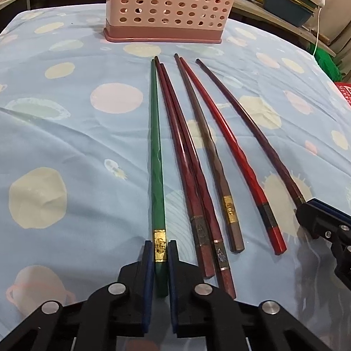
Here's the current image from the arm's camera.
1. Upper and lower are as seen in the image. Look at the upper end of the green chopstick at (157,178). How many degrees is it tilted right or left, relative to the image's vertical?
left by 2°
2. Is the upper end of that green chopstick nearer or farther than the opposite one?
farther
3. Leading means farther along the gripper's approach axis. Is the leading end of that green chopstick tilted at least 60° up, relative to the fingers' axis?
no
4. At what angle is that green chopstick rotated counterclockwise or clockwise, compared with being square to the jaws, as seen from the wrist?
counterclockwise by 3°
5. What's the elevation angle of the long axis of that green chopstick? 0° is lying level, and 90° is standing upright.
1°
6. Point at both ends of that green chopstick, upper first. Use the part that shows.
(152,59) and (162,297)
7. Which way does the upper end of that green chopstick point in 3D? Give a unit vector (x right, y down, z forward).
[-0.08, -0.85, 0.52]
